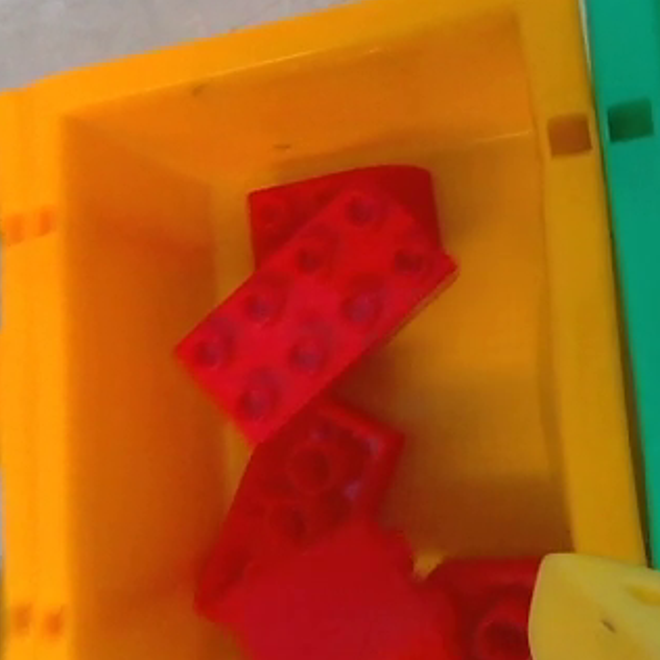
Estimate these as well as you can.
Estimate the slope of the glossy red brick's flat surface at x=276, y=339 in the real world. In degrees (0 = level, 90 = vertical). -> 4°
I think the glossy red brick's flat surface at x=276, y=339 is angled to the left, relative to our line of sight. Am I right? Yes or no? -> yes
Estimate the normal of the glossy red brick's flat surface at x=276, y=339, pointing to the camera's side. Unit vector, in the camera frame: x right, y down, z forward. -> [-0.37, -0.09, -0.93]
